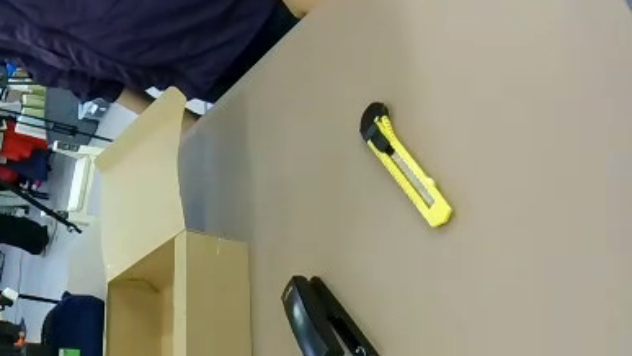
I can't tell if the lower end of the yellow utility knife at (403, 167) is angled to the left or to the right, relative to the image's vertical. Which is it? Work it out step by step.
Ends: lower (445, 223); upper (360, 113)
Result: right
